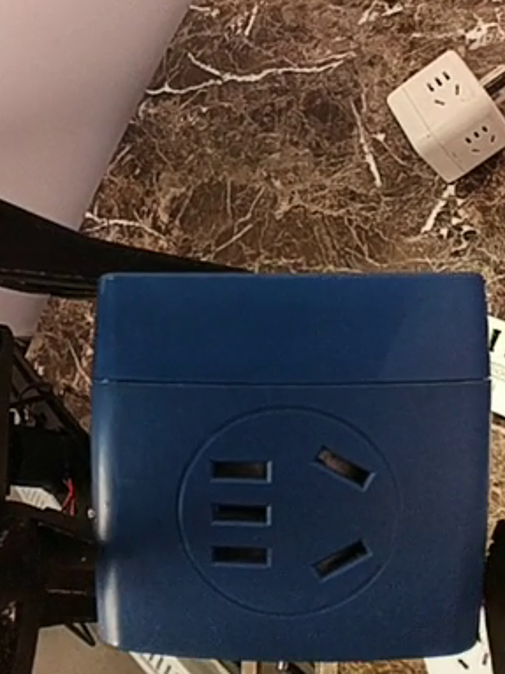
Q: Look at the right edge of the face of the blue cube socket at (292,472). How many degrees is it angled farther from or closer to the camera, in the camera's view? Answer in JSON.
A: {"direction": "closer", "degrees": 2}
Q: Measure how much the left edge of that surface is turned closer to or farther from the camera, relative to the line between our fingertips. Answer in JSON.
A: {"direction": "farther", "degrees": 5}
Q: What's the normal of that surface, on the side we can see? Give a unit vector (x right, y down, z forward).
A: [-0.11, -0.01, -0.99]
